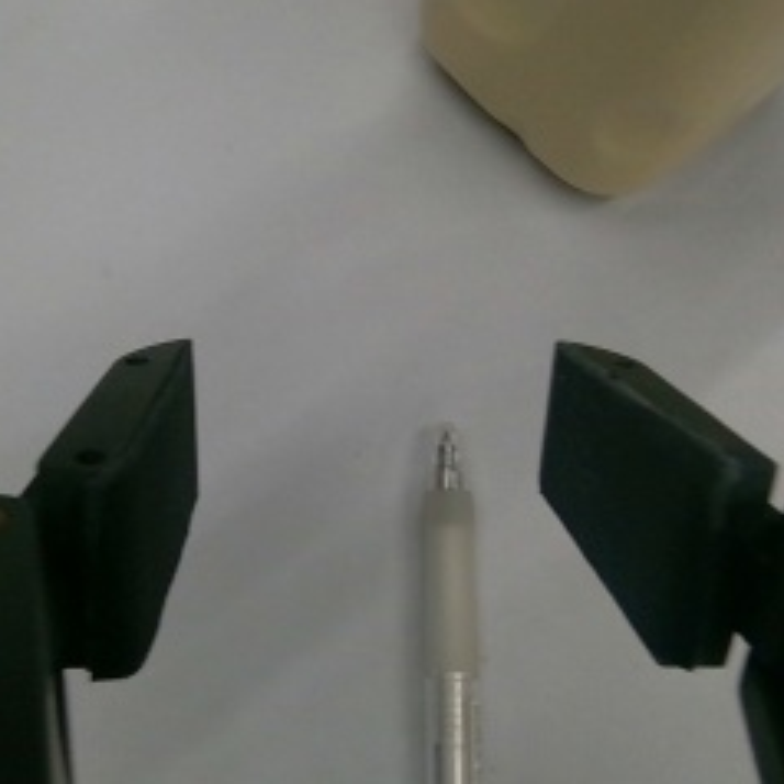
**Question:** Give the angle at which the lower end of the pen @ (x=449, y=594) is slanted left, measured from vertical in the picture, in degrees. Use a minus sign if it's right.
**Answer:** -1

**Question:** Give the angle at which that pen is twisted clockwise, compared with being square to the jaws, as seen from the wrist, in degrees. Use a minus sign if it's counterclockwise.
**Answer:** 0

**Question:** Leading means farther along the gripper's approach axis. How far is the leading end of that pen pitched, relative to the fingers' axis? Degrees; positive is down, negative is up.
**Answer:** -61

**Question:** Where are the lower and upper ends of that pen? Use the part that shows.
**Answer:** (x=453, y=783) and (x=445, y=426)

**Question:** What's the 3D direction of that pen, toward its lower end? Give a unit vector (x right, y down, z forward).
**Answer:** x=0.01, y=0.98, z=-0.19

